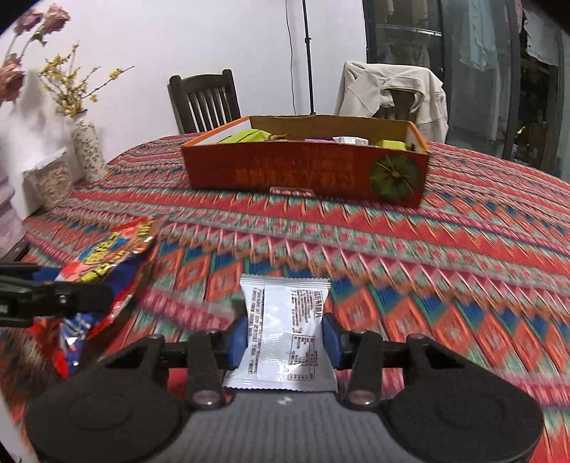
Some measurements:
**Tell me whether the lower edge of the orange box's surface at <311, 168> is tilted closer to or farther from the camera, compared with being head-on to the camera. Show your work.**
Normal (right, down, forward): (-0.32, 0.57, -0.76)
Result: Farther from the camera.

